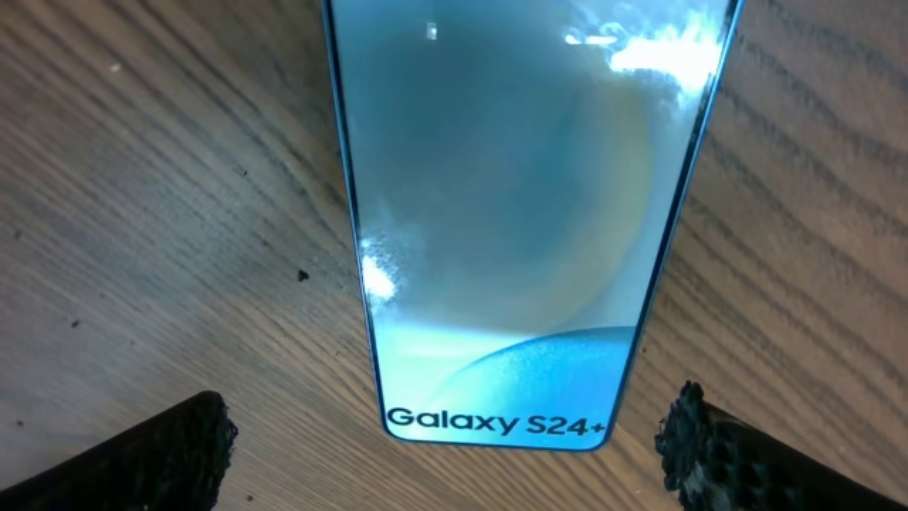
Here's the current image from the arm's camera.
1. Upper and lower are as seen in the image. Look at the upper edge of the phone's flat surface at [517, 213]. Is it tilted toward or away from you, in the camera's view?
Toward me.
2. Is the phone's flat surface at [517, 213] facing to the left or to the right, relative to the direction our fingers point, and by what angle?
4° to the left.
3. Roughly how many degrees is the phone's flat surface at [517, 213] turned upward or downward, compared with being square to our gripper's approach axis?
8° downward.
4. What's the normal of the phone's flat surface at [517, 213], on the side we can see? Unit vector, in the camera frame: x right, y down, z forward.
(-0.07, 0.56, -0.83)
